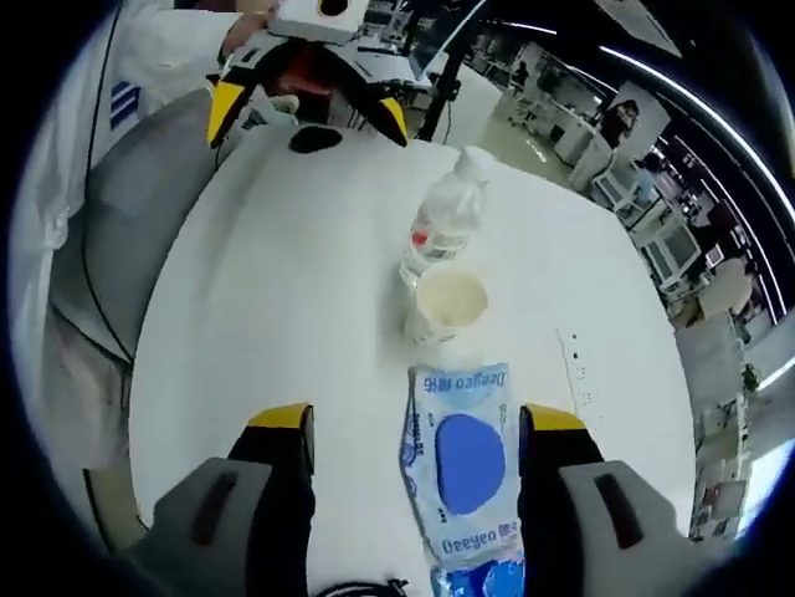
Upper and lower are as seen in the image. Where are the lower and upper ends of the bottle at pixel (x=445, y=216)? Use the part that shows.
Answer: (x=404, y=283) and (x=486, y=151)
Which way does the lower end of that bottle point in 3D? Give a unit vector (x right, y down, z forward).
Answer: (-0.34, 0.55, 0.77)
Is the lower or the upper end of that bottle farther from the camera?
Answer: the lower end
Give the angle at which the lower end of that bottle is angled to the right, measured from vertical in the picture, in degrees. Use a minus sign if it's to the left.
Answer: -32
